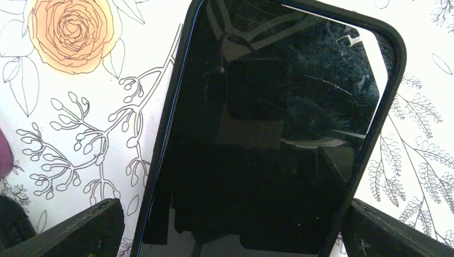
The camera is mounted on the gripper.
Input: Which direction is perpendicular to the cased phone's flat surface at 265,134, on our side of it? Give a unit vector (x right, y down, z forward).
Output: (-0.09, 0.14, -0.99)
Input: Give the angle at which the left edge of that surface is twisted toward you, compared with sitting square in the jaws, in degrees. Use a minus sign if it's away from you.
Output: -4
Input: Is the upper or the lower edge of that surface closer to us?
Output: upper
